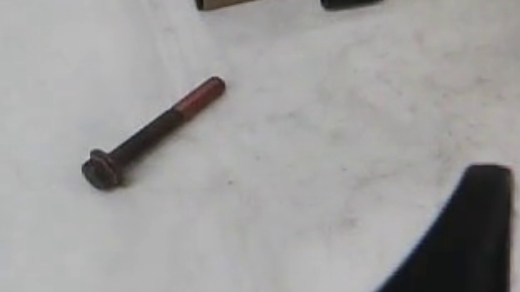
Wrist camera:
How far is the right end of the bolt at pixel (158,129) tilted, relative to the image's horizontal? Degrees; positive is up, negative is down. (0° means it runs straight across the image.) 37
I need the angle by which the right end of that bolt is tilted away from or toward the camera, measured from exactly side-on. 18° away from the camera
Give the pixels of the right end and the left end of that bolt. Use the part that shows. (222,80) and (89,182)
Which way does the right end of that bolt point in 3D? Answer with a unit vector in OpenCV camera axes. x=0.69, y=-0.62, z=0.37
